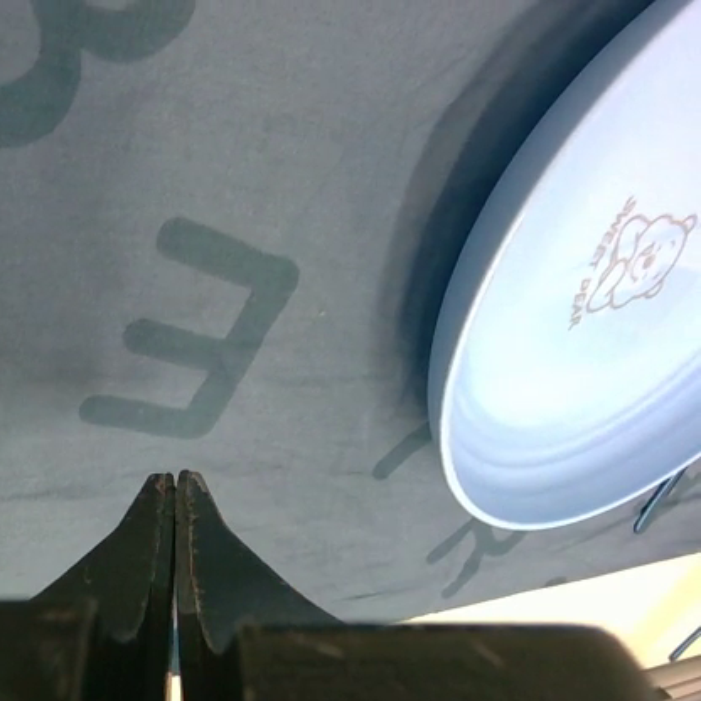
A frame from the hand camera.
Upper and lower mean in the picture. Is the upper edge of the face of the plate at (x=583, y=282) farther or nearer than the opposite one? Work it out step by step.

Normal (right, down, forward): [0.56, 0.51, -0.66]
Result: Nearer

